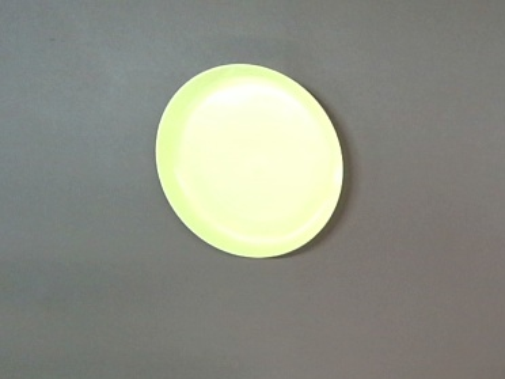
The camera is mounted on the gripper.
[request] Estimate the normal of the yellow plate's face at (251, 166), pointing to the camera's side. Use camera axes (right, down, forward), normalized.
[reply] (-0.29, 0.07, -0.95)
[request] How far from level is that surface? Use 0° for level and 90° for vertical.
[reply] 0°.
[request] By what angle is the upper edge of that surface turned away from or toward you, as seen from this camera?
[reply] 2° toward me.
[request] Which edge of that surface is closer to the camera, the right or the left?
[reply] The right edge.
